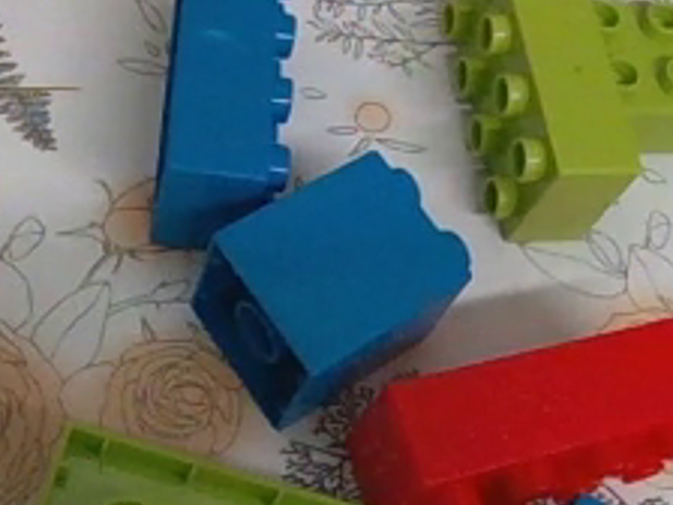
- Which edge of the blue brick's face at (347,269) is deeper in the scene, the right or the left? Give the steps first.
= Normal (right, down, forward): [0.24, -0.43, -0.87]
Result: right
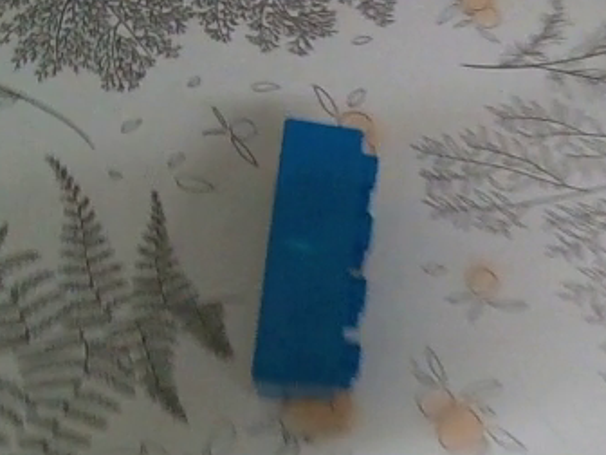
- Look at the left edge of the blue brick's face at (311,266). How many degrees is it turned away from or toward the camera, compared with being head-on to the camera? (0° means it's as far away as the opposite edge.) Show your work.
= Normal (right, down, forward): [0.02, -0.35, -0.94]
Result: toward by 2°
